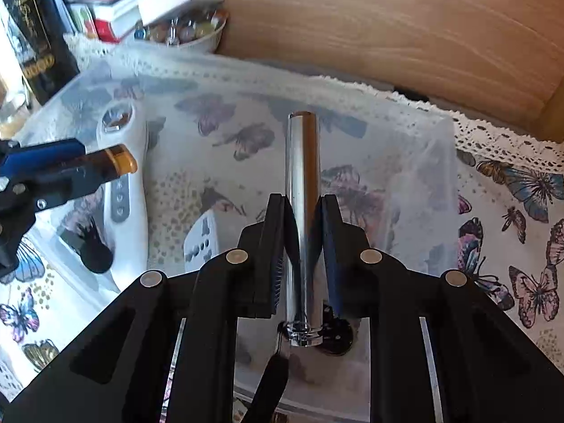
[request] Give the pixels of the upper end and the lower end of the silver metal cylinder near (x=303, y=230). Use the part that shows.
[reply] (x=303, y=111) and (x=303, y=346)
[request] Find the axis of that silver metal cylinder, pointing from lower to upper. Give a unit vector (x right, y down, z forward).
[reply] (0.03, -0.98, 0.20)
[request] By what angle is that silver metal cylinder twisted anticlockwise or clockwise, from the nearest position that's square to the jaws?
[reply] 0 degrees
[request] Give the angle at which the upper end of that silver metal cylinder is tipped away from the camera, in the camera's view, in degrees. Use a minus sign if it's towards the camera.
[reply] 9
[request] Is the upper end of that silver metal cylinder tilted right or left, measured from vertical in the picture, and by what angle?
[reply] 0 degrees
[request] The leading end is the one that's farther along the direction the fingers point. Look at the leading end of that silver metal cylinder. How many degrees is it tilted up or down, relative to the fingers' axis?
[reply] Up by 48 degrees
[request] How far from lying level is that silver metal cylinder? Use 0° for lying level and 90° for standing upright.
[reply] 16 degrees
